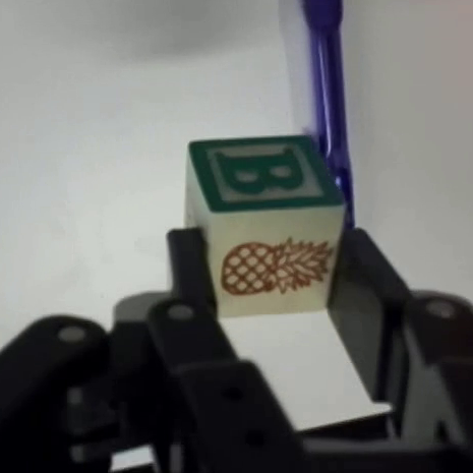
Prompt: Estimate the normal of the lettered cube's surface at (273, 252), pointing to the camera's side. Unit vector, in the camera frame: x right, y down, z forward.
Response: [0.17, 0.60, -0.78]

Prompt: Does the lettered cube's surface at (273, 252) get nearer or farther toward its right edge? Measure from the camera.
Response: Farther

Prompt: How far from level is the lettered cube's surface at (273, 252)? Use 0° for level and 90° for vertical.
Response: 10°

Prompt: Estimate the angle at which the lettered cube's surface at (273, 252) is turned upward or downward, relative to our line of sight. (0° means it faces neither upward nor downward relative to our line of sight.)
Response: Down by 39°

